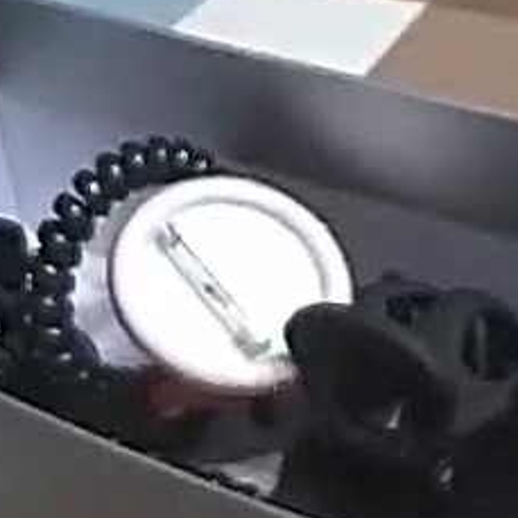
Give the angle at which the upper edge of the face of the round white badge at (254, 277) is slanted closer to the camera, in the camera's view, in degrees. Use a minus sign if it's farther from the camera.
-31

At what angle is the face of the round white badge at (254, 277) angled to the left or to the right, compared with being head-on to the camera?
11° right

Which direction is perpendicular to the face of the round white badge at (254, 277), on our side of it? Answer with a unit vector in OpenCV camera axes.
(0.16, -0.52, -0.84)

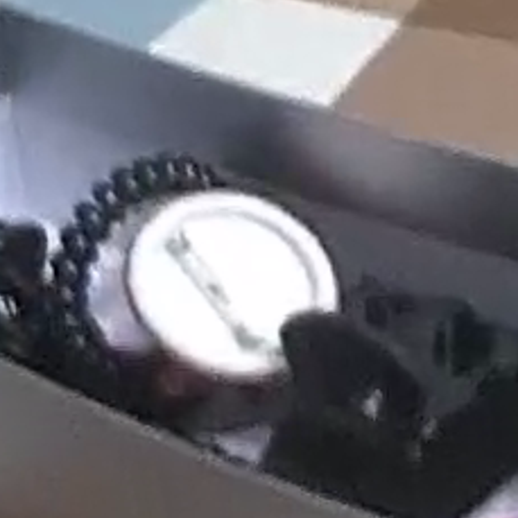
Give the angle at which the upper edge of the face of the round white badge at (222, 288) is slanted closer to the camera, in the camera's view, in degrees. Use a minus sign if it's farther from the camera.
-27

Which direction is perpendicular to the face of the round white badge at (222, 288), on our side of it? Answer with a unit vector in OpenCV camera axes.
(0.20, -0.47, -0.86)

